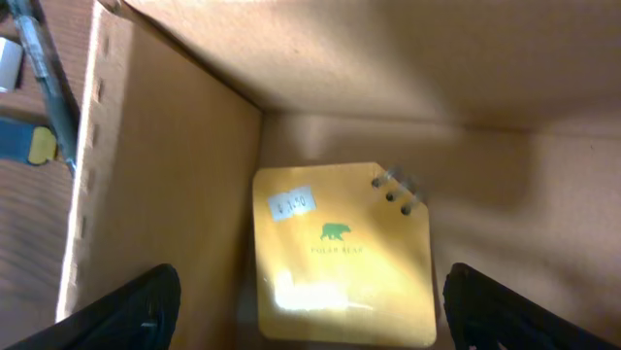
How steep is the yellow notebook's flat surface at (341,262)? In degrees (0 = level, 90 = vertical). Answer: 0 deg
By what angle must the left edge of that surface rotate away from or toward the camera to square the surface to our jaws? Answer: turn it toward the camera by 10 deg
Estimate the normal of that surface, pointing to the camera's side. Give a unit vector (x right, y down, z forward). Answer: x=-0.17, y=-0.05, z=-0.98
